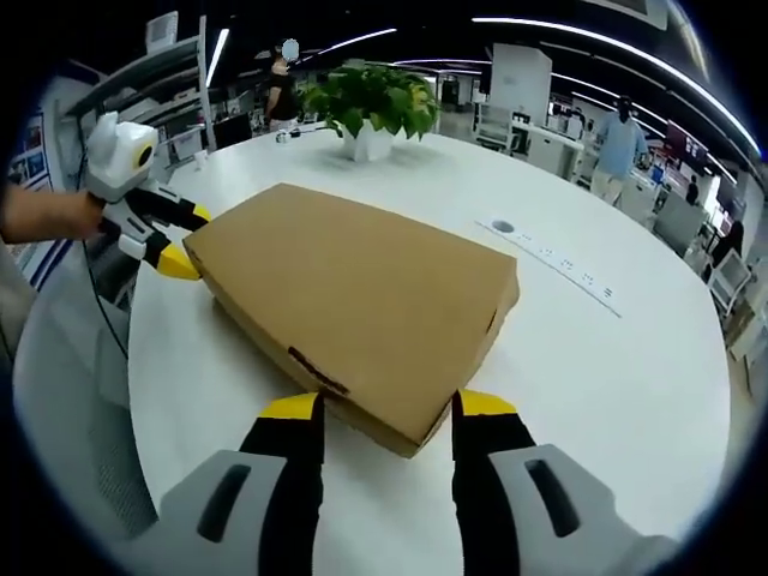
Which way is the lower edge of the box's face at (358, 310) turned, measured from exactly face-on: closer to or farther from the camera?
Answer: Closer to the camera.
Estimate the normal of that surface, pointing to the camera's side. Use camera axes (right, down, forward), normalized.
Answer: (0.01, -0.71, -0.70)
